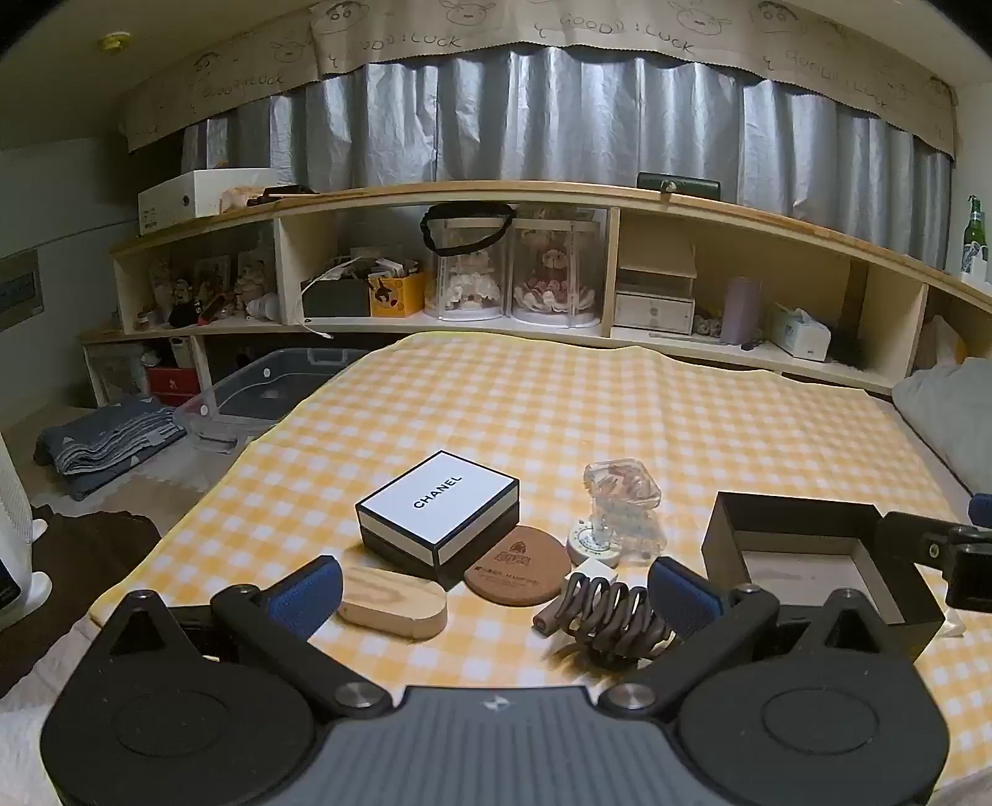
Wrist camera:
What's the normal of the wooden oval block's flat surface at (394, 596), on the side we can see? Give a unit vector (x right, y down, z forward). [0.04, -0.91, -0.41]
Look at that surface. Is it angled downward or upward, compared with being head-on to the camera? Up.
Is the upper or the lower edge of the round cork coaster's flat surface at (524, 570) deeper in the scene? Upper.
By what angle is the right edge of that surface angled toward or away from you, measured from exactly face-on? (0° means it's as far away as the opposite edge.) 6° away.
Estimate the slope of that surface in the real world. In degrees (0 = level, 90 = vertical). 4°.
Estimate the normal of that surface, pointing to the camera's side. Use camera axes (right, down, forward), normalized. [0.04, -0.91, -0.40]
